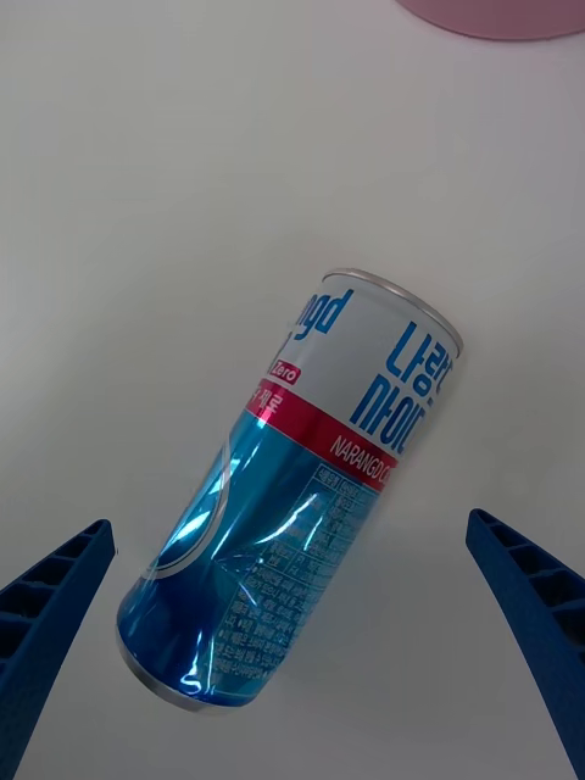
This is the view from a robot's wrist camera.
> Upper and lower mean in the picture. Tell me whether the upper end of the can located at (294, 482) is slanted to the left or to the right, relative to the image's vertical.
Right.
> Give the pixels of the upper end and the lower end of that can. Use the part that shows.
(402, 287) and (171, 705)
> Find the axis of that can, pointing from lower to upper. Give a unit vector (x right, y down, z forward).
x=0.48, y=-0.88, z=0.02
